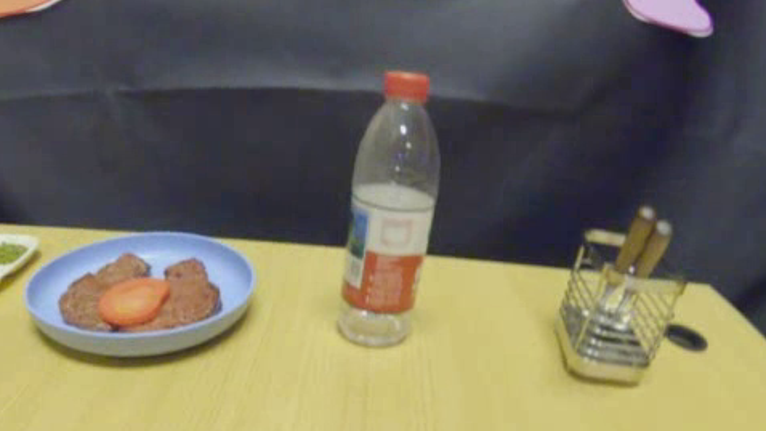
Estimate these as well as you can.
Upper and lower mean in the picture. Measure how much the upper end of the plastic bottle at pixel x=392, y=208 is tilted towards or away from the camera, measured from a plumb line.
away from the camera by 4°

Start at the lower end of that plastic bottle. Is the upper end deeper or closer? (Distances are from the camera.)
closer

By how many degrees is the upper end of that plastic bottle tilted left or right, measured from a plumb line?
right by 1°

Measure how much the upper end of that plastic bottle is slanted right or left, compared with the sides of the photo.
right by 7°

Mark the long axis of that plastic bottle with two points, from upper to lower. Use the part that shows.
x=404, y=71 and x=369, y=345

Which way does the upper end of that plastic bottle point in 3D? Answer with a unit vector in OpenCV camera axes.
[0.12, -0.97, -0.23]

